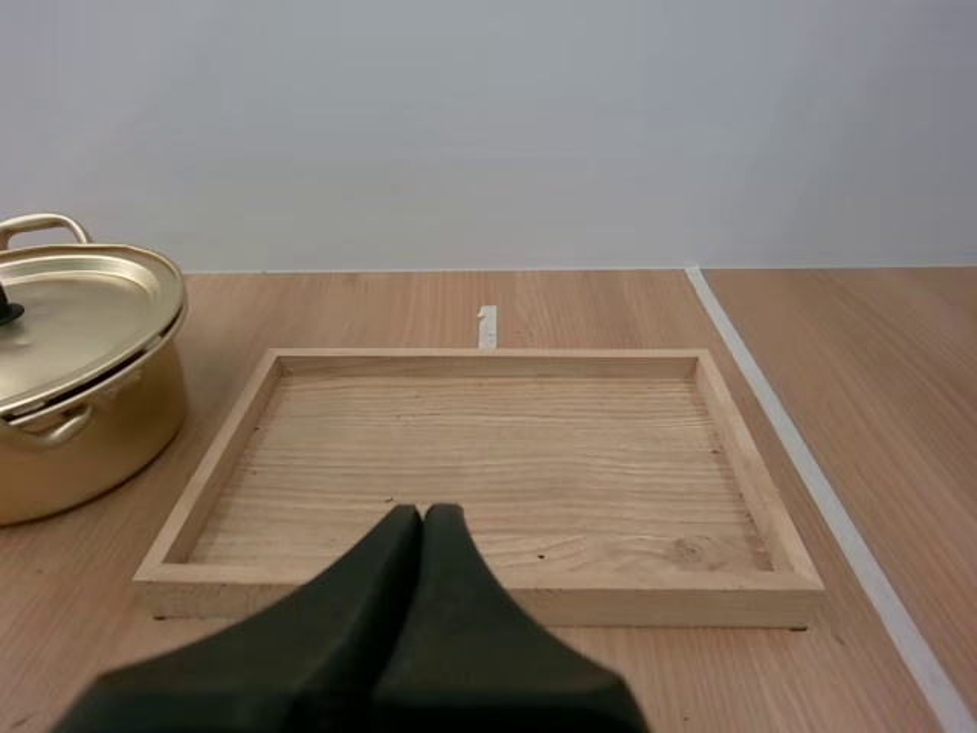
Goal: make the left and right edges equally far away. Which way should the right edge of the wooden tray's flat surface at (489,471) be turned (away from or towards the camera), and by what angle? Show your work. Normal (right, down, forward): [-0.02, -0.81, -0.59]
Result: Turn it 1 degree away from the camera
